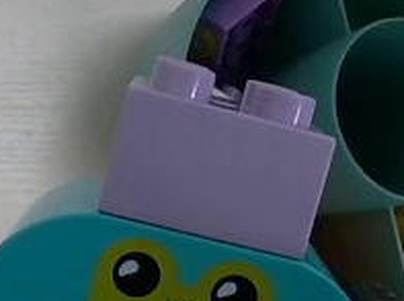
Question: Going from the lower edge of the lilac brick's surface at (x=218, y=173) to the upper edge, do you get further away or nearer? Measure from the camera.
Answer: Nearer

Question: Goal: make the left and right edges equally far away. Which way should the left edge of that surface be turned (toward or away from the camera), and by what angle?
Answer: Turn it away from the camera by 3 degrees

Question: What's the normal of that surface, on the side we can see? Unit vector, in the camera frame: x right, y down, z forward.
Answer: [0.04, 0.16, -0.99]

